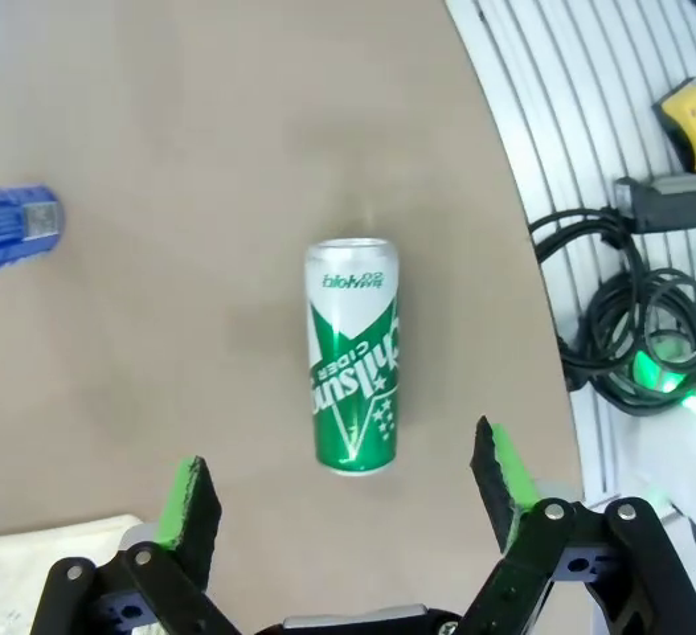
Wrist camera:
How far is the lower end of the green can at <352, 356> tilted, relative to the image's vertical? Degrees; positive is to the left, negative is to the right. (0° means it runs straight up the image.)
-3
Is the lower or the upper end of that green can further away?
the lower end
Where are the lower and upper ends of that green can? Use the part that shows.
<359, 474> and <344, 238>
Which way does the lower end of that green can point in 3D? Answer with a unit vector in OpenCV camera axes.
[0.06, 0.97, 0.24]
